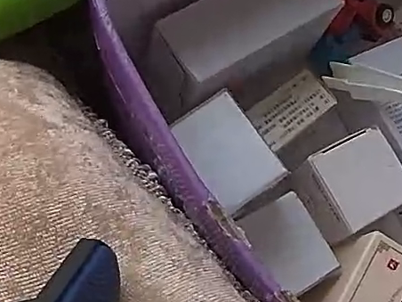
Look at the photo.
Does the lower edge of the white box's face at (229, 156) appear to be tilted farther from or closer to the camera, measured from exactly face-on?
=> Closer to the camera
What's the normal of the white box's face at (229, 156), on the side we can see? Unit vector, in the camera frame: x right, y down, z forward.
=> x=0.01, y=-0.22, z=-0.98
